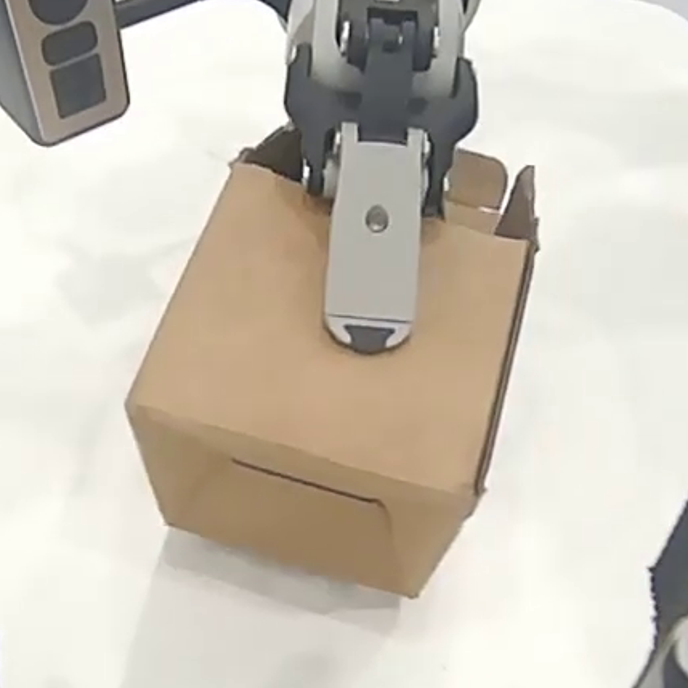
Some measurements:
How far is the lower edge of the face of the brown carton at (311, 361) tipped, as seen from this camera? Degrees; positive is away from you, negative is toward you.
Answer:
-29
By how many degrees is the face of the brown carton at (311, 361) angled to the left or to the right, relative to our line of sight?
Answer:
3° to the right
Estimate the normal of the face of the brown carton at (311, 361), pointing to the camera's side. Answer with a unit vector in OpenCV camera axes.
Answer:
[0.09, -0.51, -0.86]
